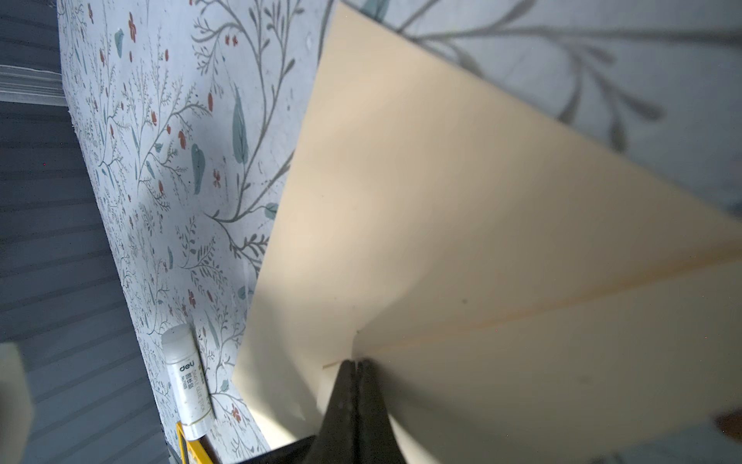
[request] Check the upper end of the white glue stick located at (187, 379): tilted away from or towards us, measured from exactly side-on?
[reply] Towards.
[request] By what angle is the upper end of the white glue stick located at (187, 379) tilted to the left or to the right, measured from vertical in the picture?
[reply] 15° left.
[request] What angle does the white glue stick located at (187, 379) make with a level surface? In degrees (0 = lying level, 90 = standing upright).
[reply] 0°.
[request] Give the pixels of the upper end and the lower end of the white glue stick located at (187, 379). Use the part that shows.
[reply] (173, 326) and (202, 436)
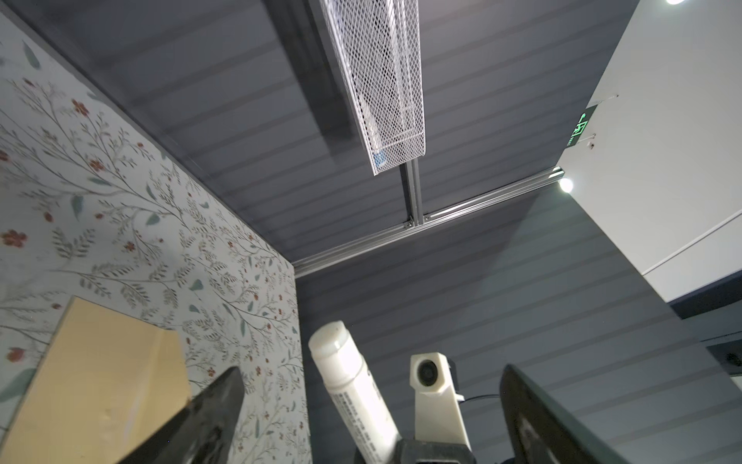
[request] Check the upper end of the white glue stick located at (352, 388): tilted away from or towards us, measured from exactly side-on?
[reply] Towards.
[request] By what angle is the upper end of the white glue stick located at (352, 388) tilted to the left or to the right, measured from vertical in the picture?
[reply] 27° left.
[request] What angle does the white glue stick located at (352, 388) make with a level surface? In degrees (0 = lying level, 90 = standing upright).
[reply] 5°.
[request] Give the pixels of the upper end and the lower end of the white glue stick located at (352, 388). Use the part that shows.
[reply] (320, 327) and (389, 461)
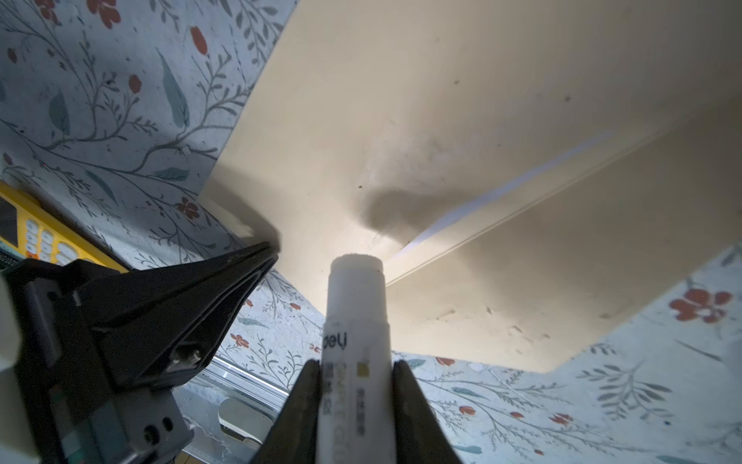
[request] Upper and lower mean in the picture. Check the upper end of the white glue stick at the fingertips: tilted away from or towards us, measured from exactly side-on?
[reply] Away.
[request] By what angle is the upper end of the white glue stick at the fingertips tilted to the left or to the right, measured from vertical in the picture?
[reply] 0°.
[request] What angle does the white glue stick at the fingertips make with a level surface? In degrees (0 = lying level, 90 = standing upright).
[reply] 64°.
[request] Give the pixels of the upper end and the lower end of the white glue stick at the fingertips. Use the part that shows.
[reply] (356, 254) and (356, 463)
